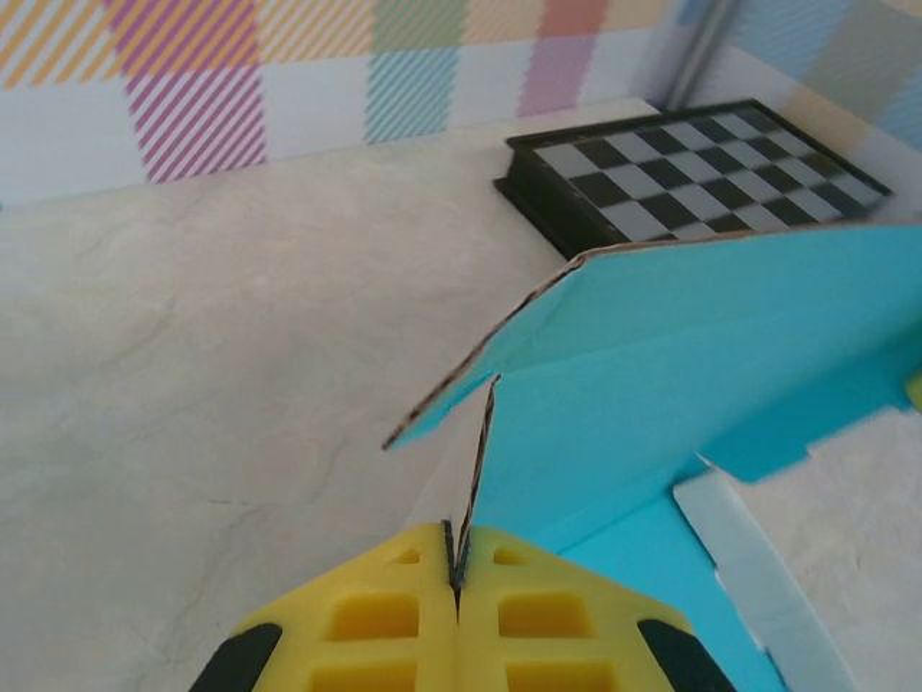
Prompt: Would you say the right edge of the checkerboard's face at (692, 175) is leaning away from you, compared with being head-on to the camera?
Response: yes

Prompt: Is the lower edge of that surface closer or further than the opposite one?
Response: closer

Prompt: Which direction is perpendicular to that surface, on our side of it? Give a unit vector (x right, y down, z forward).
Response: (0.21, -0.63, -0.75)

